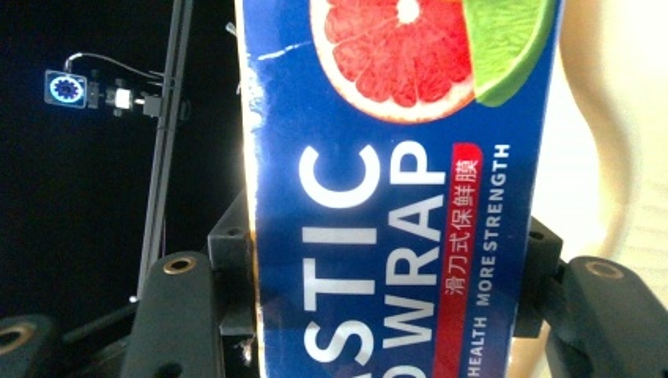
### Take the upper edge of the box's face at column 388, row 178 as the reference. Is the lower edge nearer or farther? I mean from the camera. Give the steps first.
Normal (right, down, forward): x=-0.04, y=0.26, z=-0.96
Result: Farther

